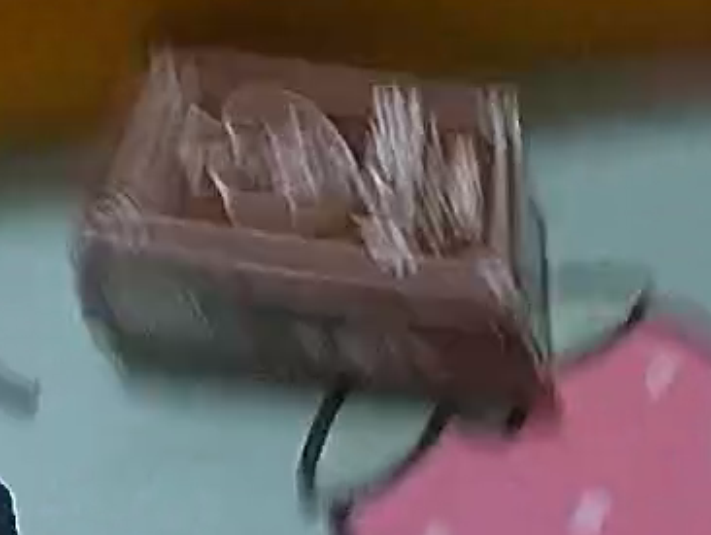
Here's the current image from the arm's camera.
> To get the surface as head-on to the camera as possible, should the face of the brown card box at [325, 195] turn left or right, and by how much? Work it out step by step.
Normal (right, down, forward): [0.06, -0.55, -0.83]
Result: Turn it left by 3°.
